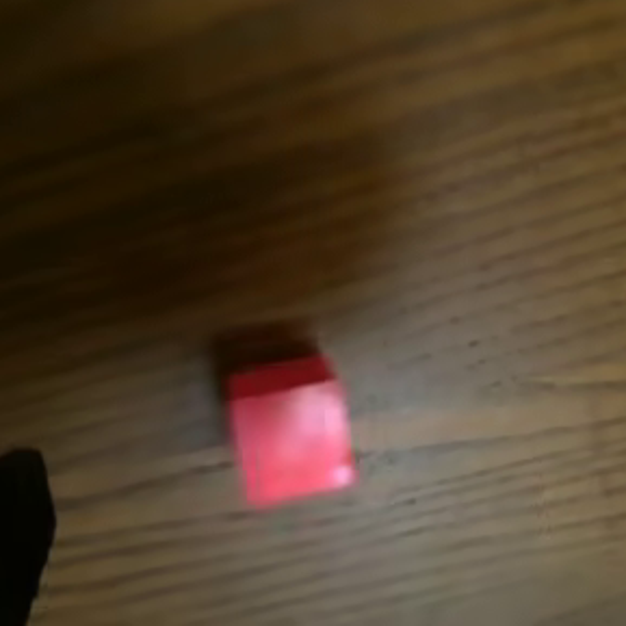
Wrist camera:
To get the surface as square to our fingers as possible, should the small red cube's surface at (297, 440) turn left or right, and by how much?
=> turn it 15 deg left
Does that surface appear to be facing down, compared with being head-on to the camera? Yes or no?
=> yes
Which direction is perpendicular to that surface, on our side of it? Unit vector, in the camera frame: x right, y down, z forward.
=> x=0.09, y=0.20, z=-0.98
